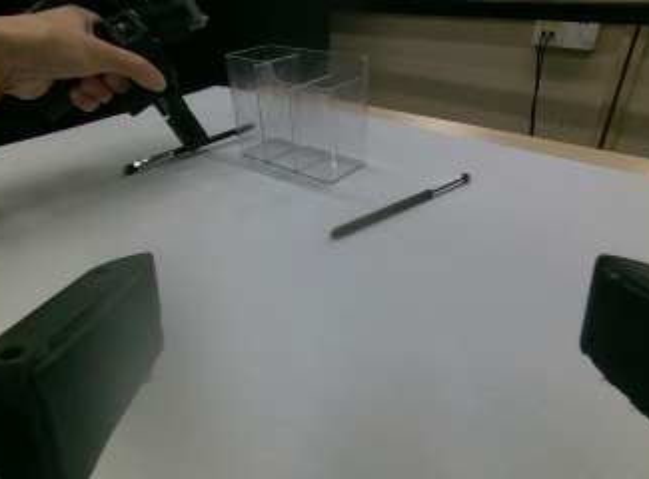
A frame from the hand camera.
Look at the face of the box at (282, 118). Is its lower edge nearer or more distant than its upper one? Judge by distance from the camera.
more distant

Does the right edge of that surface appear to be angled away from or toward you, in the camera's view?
toward me

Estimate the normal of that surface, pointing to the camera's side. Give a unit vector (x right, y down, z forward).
[-0.63, 0.45, -0.63]

